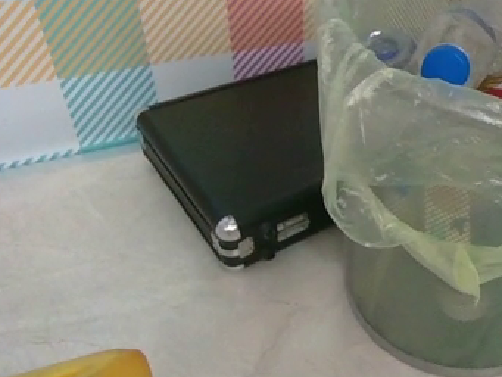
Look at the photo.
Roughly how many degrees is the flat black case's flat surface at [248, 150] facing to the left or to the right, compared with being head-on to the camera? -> 6 deg left
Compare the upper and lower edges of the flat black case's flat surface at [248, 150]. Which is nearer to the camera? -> lower
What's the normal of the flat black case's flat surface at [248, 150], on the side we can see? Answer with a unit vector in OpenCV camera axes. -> [-0.07, -0.72, -0.69]
